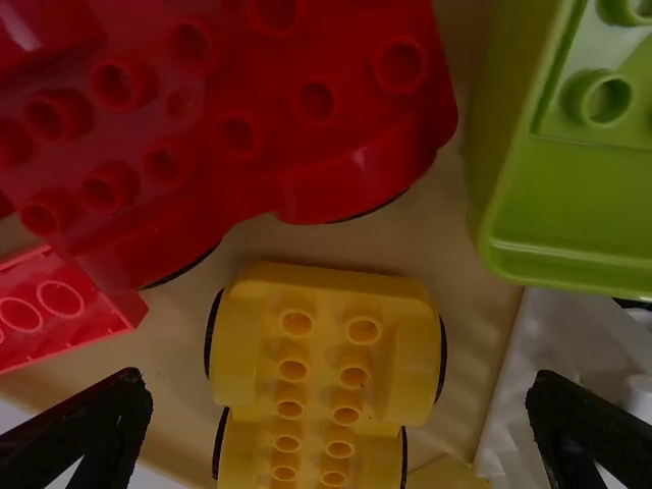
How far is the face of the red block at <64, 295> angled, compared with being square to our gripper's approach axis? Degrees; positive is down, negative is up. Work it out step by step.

Normal (right, down, forward): (-0.06, 0.53, -0.85)
Fingers: (0.02, -0.43, 0.90)
Result: 6

